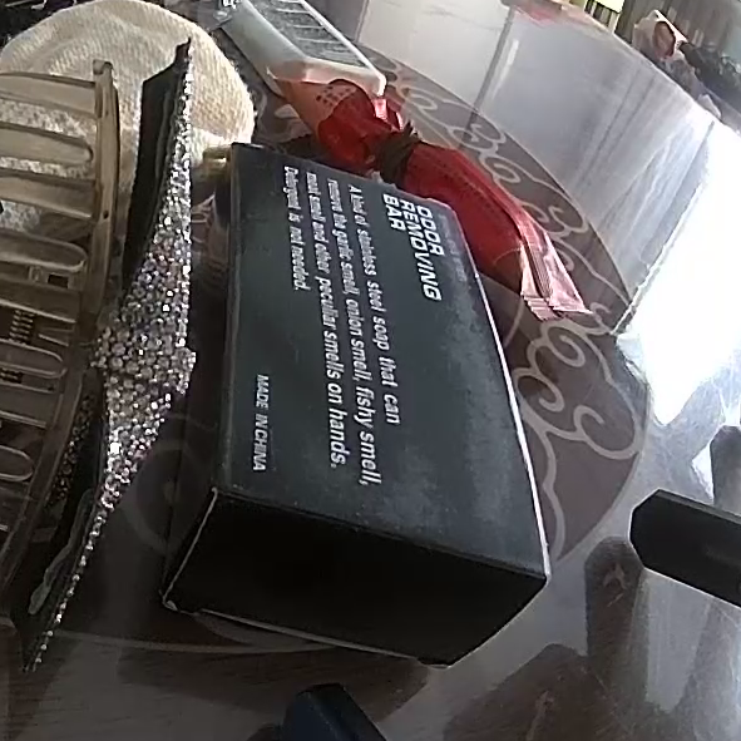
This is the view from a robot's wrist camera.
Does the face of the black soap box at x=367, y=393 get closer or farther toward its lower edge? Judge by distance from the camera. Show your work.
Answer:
Normal (right, down, forward): (0.41, -0.66, -0.63)
Result: closer
